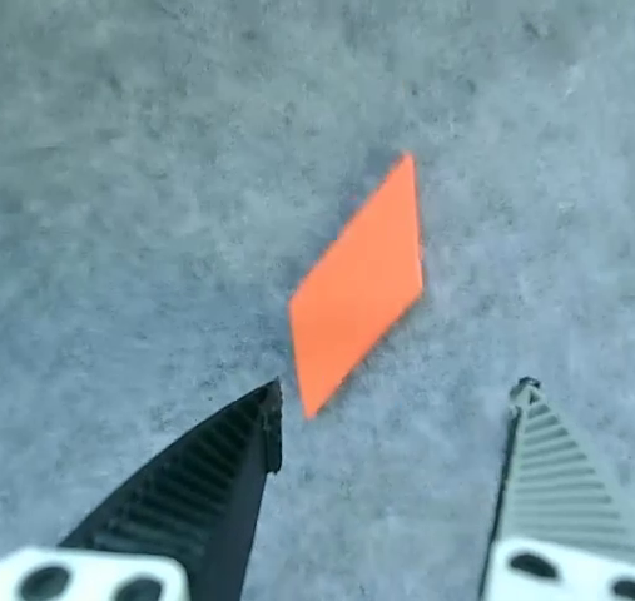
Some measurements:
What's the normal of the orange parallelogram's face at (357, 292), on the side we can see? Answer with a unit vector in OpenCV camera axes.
[-0.14, 0.21, -0.97]

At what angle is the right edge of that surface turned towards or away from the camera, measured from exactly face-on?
4 degrees towards the camera

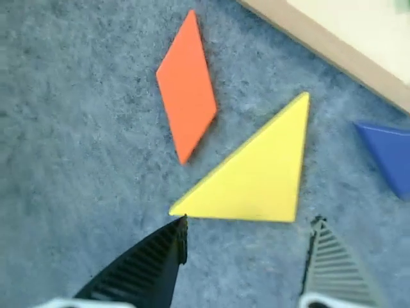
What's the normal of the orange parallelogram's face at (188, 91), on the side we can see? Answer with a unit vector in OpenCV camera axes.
[-0.10, 0.33, -0.94]

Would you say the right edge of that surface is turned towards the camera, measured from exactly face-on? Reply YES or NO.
YES

